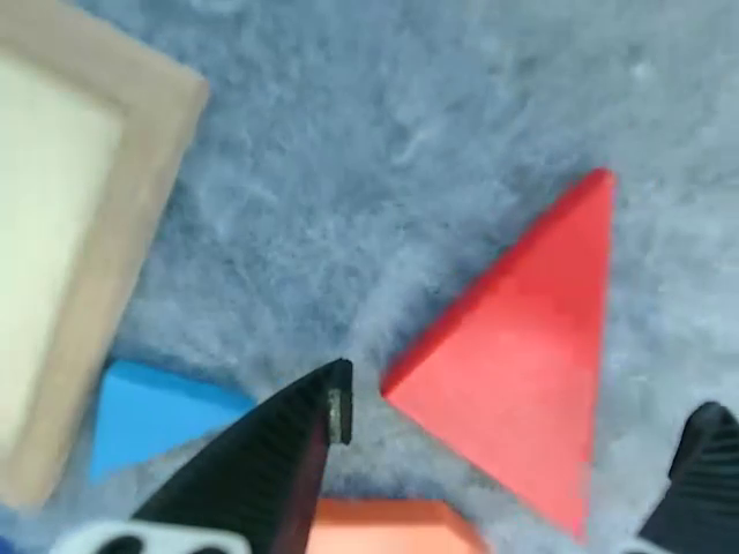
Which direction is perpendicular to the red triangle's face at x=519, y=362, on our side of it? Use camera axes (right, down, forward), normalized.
x=-0.01, y=0.35, z=-0.93

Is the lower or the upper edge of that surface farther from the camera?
Lower.

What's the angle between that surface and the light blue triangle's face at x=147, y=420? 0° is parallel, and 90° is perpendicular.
1 degree.

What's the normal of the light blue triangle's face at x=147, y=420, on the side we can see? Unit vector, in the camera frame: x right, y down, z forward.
x=0.00, y=0.35, z=-0.94

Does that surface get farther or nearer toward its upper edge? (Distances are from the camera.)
Nearer.

